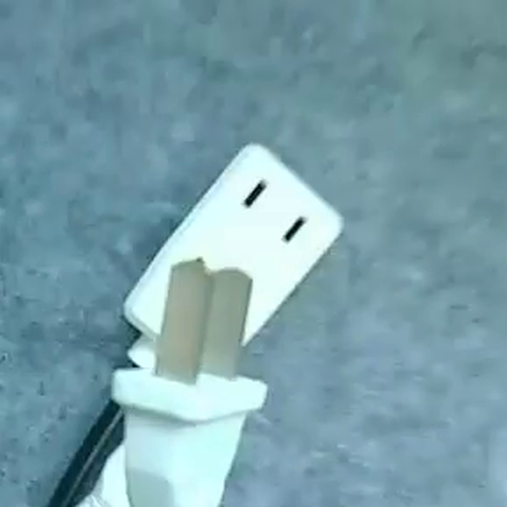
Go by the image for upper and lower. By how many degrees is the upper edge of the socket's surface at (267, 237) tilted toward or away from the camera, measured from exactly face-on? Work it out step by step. Normal (right, down, forward): x=0.17, y=-0.01, z=-0.99
Result: away from the camera by 2°
